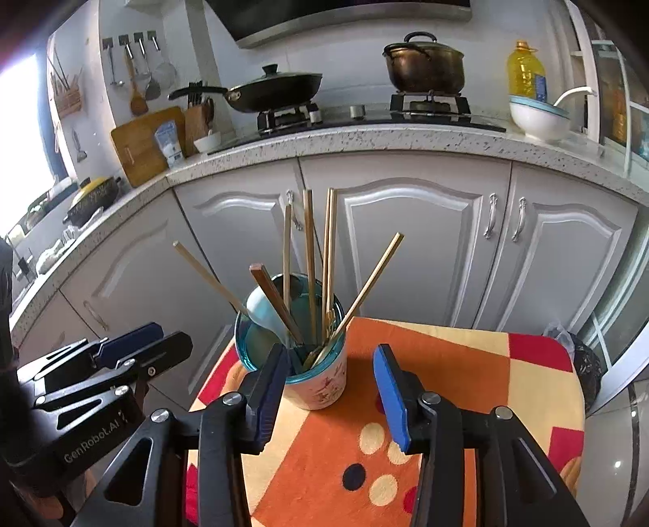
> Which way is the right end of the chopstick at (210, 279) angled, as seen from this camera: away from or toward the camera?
away from the camera
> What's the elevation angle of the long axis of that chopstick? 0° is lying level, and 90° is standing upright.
72 deg
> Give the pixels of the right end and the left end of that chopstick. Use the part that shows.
(249, 315) and (174, 241)
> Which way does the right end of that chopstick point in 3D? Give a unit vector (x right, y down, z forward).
[0.49, 0.69, 0.53]
